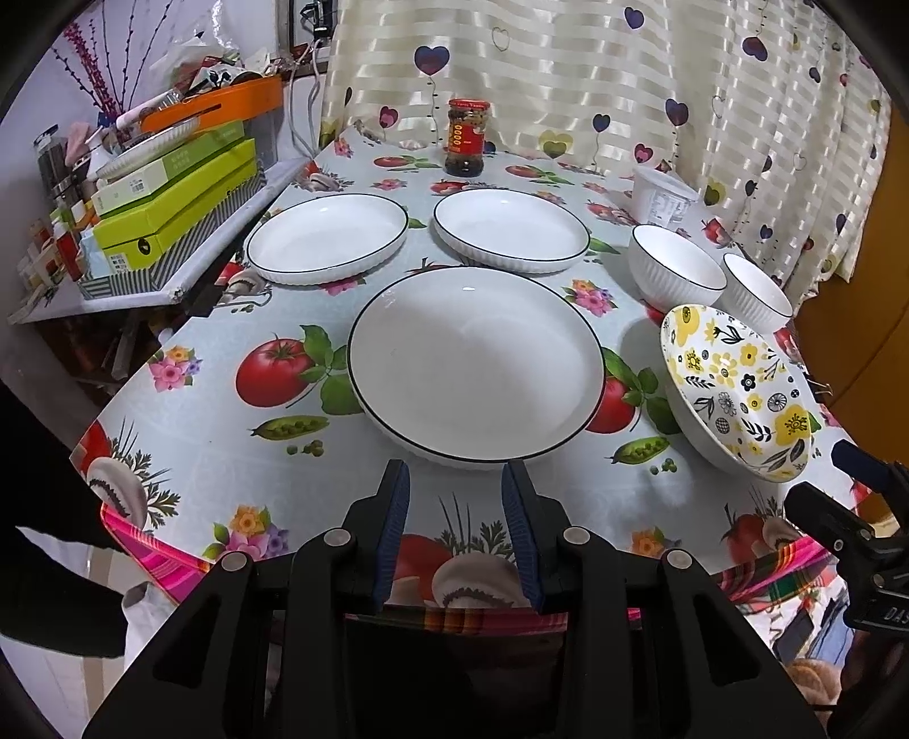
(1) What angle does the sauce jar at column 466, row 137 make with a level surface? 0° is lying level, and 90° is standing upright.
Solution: 89°
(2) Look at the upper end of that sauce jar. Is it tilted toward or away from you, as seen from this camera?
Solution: toward
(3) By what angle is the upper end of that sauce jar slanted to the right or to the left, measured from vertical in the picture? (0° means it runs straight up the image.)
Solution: right by 5°
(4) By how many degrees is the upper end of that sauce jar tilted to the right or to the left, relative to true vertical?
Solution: 0°
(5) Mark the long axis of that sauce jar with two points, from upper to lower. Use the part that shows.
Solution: column 469, row 99 and column 463, row 177
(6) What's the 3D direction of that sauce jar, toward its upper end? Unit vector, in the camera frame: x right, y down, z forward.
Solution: (0.06, -0.63, -0.78)
